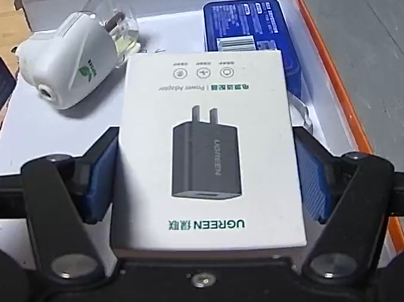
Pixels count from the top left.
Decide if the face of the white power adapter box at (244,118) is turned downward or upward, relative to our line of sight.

Up.

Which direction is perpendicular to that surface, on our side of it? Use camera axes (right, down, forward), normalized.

x=-0.04, y=-0.48, z=-0.87

